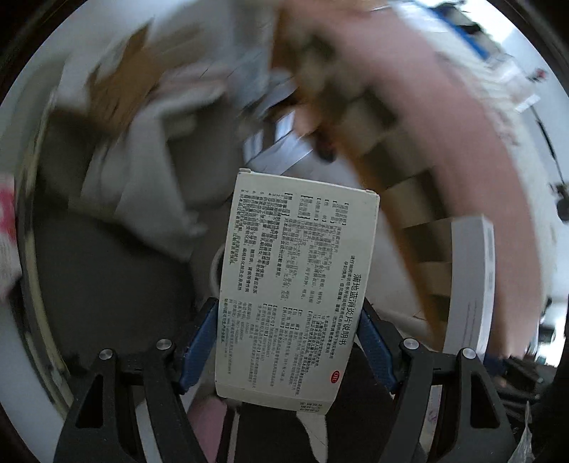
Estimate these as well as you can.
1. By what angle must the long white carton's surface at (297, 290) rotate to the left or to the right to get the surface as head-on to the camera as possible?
Turn it 5° right.
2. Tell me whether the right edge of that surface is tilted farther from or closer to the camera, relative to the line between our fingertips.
Closer.
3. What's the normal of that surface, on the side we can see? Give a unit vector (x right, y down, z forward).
x=-0.14, y=-0.08, z=-0.99
